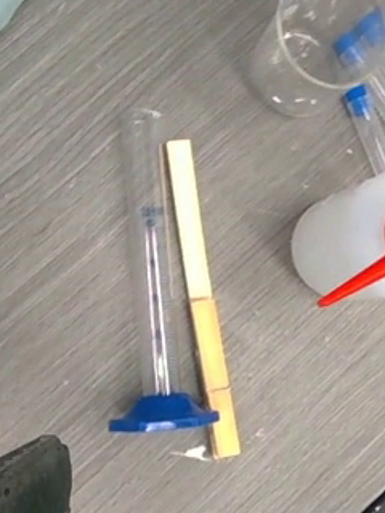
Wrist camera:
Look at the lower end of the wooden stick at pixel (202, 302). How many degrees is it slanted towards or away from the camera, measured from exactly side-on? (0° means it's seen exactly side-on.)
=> 4° towards.
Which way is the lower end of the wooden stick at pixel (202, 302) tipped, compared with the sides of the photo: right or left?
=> Right.
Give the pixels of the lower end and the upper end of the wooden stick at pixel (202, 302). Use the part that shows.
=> (229, 456) and (174, 140)
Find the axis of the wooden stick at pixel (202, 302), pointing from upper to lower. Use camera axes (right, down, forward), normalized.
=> [0.16, 0.98, -0.13]
